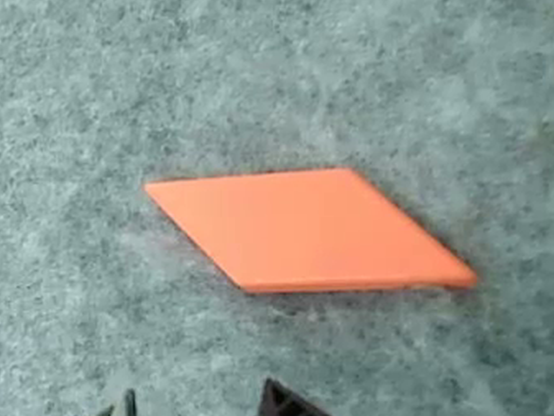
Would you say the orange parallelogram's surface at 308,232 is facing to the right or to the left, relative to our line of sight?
left

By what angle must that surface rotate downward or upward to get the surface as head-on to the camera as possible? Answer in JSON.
{"turn": "down", "degrees": 14}

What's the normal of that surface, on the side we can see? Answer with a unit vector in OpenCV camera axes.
(-0.23, -0.27, -0.94)

